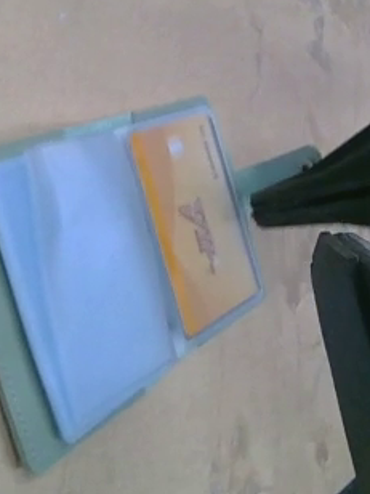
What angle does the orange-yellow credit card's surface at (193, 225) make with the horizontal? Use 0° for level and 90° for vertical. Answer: 1 degree
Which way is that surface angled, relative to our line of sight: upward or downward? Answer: up
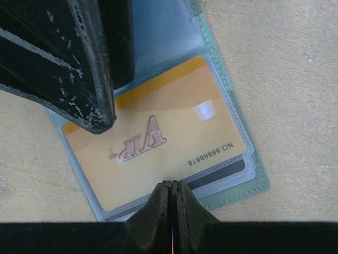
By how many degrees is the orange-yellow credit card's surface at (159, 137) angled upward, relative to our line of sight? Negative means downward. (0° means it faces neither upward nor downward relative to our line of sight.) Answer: -11
